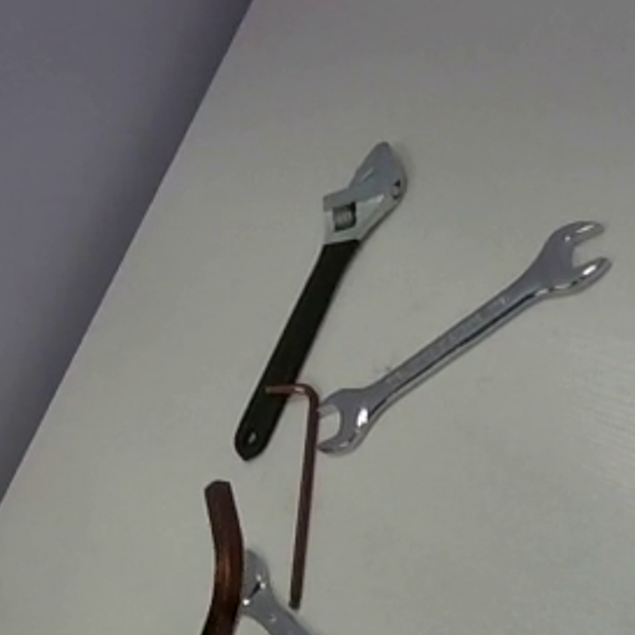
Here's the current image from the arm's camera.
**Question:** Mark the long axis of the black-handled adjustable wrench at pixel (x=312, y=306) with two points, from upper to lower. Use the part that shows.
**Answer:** (x=389, y=145) and (x=240, y=456)

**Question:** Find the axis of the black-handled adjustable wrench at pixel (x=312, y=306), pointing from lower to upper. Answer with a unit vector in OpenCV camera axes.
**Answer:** [0.44, -0.89, 0.11]

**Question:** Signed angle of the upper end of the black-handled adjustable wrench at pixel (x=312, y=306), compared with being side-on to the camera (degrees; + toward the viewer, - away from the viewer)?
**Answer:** -7

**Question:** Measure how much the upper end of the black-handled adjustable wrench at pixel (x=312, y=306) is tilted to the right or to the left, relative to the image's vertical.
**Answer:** to the right by 26 deg

